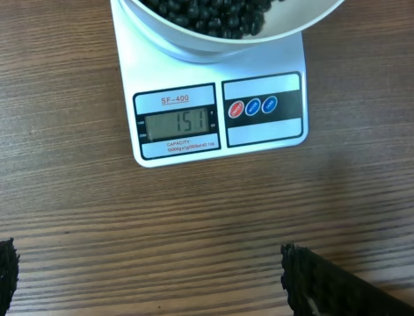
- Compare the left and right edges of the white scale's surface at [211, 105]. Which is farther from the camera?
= the right edge
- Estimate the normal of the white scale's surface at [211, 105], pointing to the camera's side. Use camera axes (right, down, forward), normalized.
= x=0.23, y=0.15, z=-0.96
